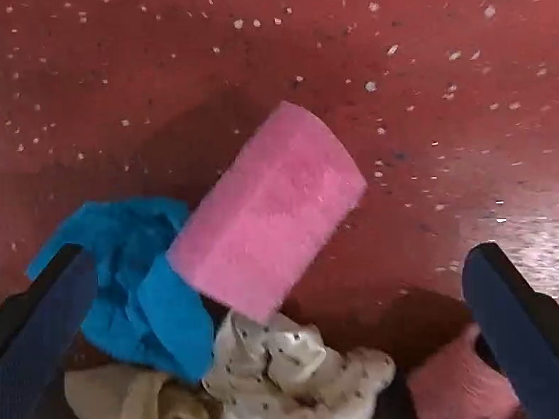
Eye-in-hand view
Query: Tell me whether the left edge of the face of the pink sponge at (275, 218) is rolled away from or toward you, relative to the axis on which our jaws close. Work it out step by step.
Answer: Normal (right, down, forward): (0.50, 0.30, -0.81)
Line between the fingertips: (1.00, 0.00, 0.01)
Result: toward
